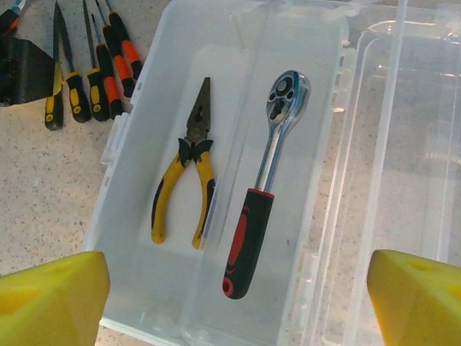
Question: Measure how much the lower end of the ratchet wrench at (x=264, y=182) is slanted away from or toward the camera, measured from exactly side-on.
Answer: Toward the camera by 9 degrees

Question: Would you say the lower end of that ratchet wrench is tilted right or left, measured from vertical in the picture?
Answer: Left

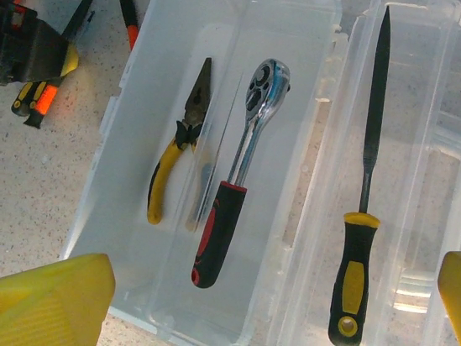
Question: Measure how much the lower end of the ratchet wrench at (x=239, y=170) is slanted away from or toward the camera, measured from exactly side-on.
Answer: 0 degrees

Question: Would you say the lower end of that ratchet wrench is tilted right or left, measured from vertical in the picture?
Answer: Left

